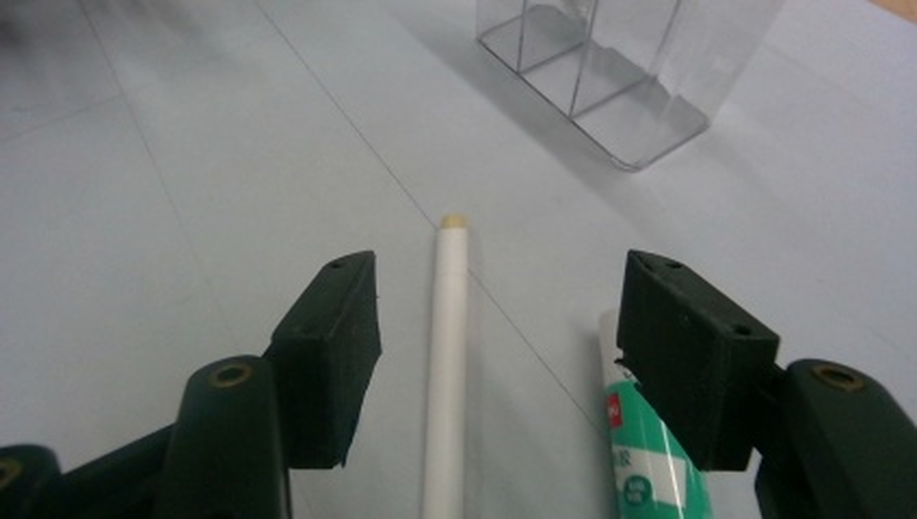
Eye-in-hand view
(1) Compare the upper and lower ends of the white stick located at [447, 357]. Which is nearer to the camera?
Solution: The lower end.
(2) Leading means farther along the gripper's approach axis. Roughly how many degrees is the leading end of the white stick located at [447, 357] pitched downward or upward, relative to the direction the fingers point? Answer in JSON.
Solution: {"direction": "up", "degrees": 43}
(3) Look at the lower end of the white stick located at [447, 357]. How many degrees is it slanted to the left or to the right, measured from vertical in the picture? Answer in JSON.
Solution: {"direction": "left", "degrees": 2}
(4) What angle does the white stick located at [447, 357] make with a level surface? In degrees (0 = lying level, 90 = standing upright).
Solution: 1°.
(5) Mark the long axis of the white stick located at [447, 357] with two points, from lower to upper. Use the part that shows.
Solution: [441, 518] and [453, 214]
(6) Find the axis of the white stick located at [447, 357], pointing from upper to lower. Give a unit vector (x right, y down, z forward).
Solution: (-0.03, 0.87, -0.49)
